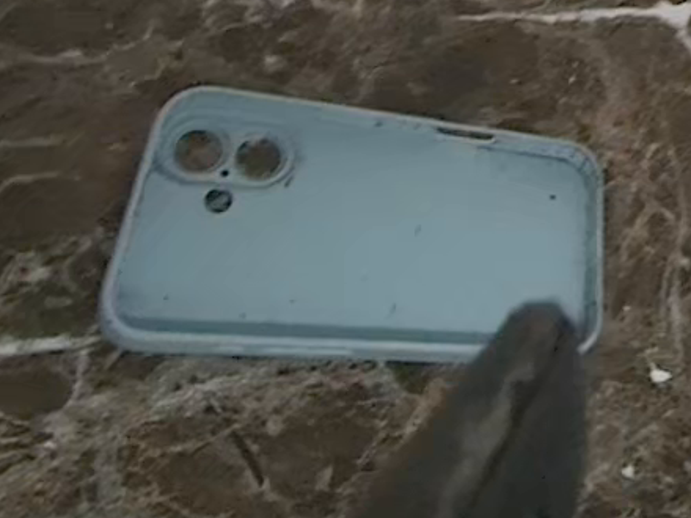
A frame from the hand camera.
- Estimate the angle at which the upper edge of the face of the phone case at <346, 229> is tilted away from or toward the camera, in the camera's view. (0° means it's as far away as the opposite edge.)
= 25° away
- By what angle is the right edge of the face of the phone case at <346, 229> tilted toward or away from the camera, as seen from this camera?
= 15° away
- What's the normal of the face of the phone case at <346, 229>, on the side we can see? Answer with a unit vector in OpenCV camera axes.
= x=0.23, y=-0.39, z=-0.89
